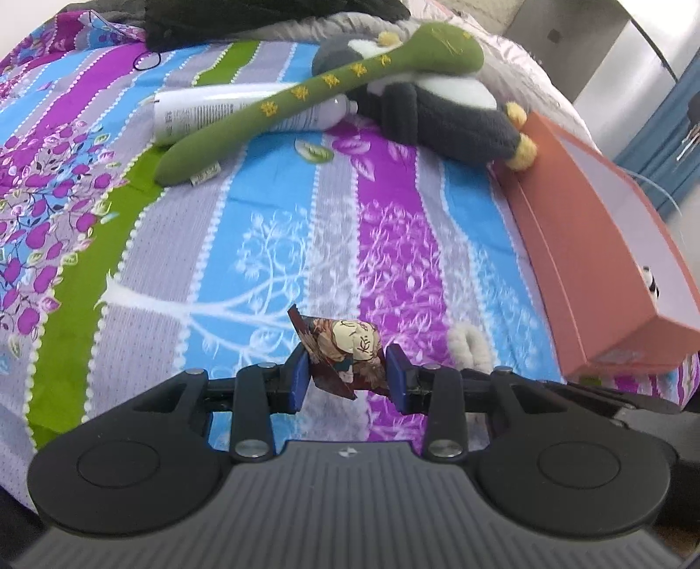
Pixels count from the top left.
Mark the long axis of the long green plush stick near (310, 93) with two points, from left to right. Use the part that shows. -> (156, 181) and (478, 38)
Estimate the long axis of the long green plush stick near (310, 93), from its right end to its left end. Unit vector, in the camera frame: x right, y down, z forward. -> [-0.78, 0.58, -0.24]
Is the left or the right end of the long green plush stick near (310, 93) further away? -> right
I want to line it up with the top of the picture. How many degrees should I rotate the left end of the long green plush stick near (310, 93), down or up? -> turn it 24 degrees up
